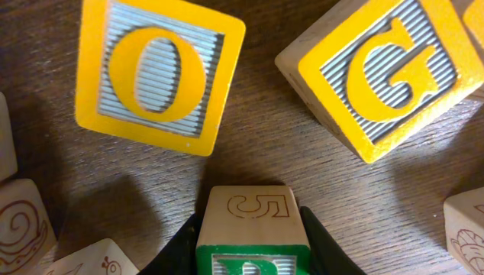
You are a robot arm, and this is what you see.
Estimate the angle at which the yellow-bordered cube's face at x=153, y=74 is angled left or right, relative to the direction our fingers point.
right by 2 degrees
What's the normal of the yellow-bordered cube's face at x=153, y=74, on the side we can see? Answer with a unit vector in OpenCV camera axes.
x=0.03, y=0.32, z=-0.95
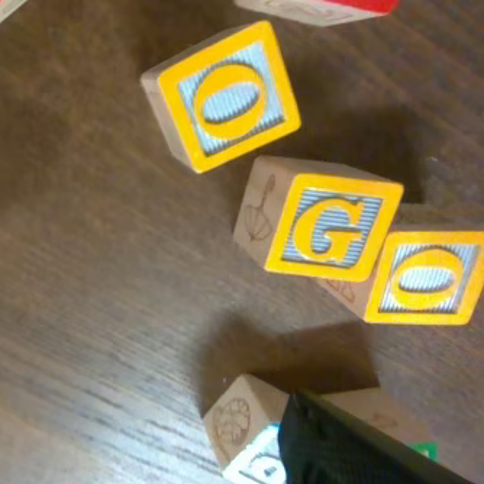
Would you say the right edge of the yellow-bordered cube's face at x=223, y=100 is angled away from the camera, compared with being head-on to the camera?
yes
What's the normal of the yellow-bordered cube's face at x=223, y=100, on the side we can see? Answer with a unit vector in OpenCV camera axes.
x=0.32, y=0.33, z=-0.89
